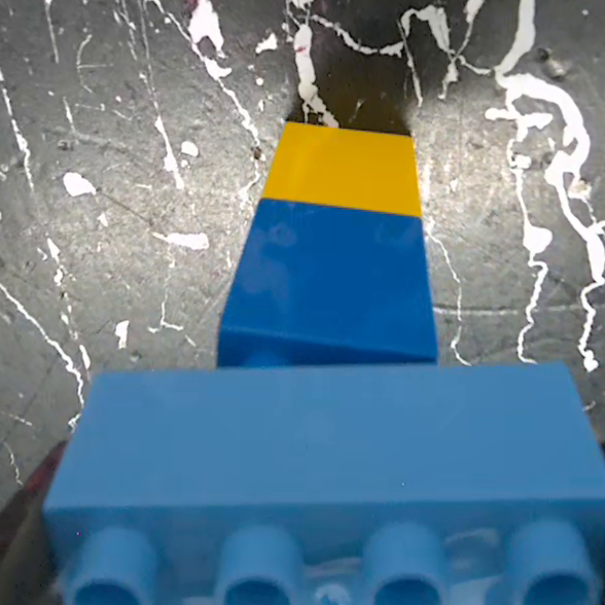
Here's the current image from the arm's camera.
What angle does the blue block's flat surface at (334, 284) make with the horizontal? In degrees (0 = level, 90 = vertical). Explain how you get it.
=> Normal (right, down, forward): (0.05, -0.76, -0.65)
Up: (-0.10, 0.56, -0.82)
Result: 84°
